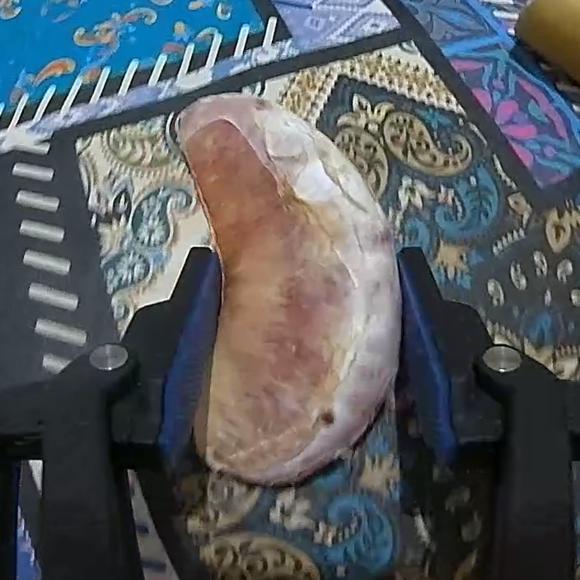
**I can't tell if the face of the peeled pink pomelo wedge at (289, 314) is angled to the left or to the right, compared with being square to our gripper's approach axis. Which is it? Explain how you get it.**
Normal (right, down, forward): [-0.32, -0.15, -0.94]
Fingers: [0.03, -0.54, 0.84]
Result: to the left

